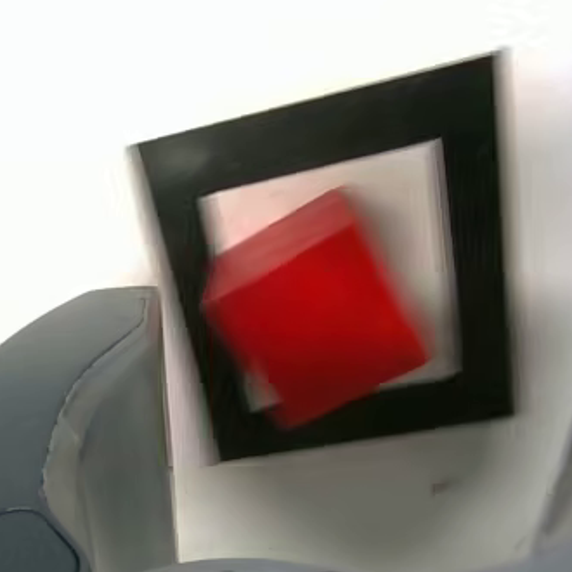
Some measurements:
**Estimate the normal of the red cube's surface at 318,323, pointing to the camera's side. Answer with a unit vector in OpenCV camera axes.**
x=0.07, y=0.28, z=-0.96

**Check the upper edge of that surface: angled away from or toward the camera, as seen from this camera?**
toward

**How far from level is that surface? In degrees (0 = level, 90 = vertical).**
3 deg

